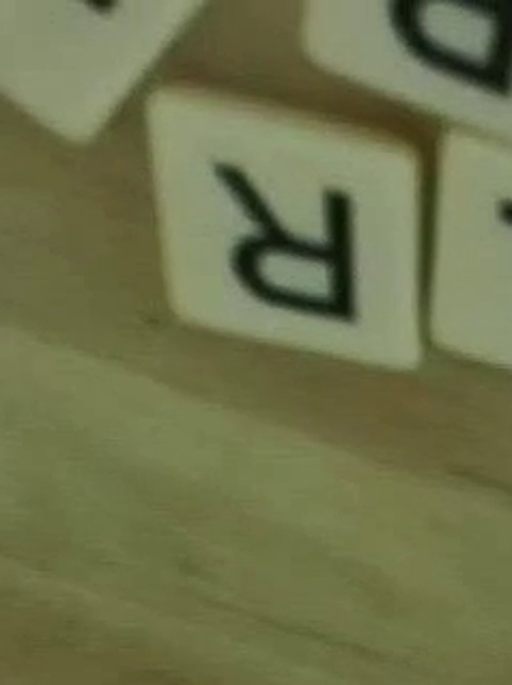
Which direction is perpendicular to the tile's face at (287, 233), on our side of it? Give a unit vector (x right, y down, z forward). (-0.31, 0.52, -0.80)
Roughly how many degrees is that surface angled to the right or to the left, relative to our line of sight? left by 20°
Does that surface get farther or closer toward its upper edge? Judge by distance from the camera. closer
